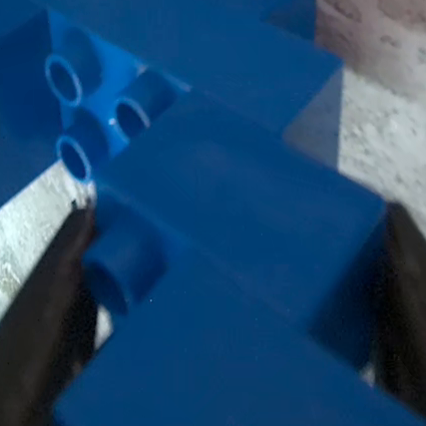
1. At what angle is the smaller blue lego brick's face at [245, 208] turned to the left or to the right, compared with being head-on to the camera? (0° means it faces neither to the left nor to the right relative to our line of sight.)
3° right
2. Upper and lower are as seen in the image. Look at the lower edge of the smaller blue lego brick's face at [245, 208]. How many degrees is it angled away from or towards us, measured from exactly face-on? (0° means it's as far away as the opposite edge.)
36° towards
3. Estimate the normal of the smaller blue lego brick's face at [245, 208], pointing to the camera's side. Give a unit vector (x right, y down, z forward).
(0.02, -0.58, -0.82)
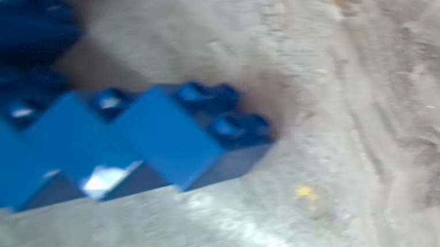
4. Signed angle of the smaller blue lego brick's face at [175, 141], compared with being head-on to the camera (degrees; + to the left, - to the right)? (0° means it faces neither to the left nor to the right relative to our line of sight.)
36
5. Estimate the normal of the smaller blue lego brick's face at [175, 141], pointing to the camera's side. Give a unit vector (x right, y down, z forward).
(-0.54, 0.01, -0.84)
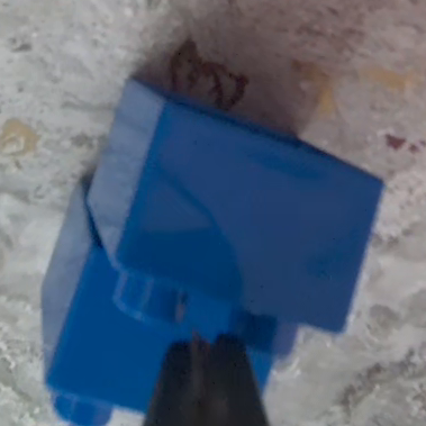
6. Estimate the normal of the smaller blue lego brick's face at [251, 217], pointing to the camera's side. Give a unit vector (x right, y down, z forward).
(0.24, 0.16, -0.96)
